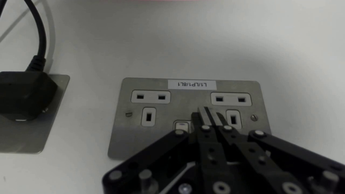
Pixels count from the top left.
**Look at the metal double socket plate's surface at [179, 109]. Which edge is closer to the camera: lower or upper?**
the lower edge

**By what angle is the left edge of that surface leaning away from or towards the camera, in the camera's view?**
2° towards the camera

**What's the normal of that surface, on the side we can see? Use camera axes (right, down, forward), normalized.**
(-0.01, -0.49, -0.87)

